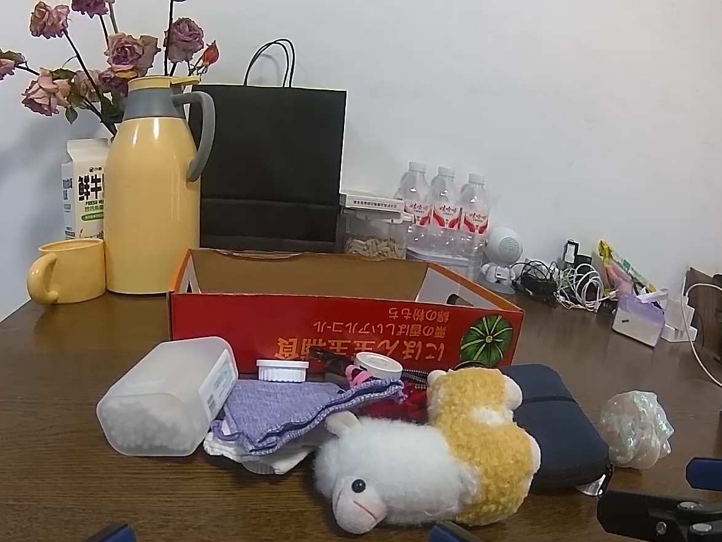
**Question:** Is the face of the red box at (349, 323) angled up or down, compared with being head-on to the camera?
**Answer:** down

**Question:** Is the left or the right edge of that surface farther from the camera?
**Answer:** right

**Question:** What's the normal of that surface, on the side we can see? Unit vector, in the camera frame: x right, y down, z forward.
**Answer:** x=0.29, y=0.24, z=-0.93

